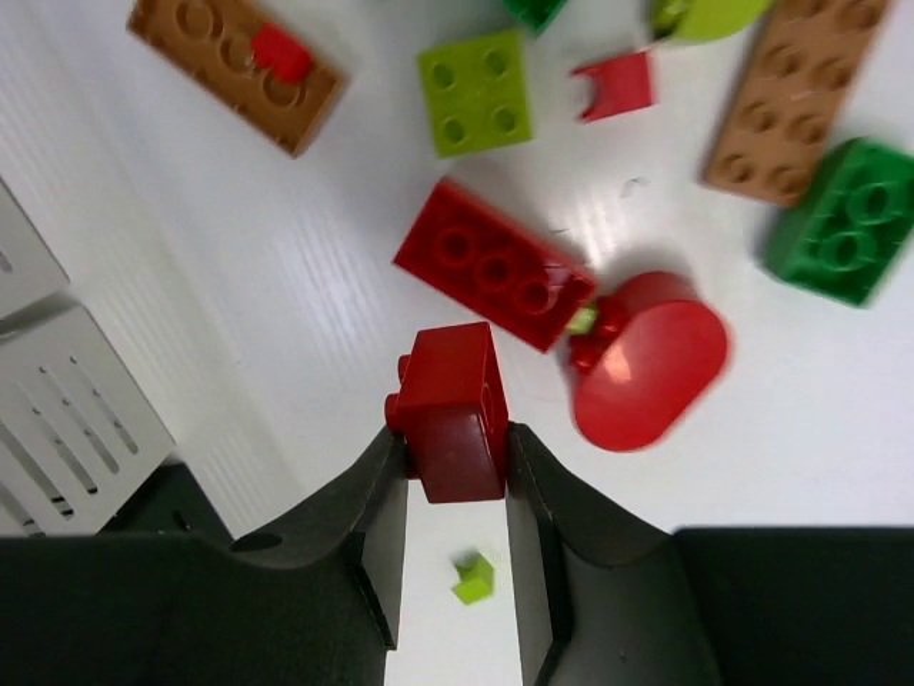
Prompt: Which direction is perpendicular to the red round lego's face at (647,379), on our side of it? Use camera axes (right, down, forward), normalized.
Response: [-0.08, 0.41, -0.91]

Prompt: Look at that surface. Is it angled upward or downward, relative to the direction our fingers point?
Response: up

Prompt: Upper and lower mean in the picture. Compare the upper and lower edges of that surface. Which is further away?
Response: lower

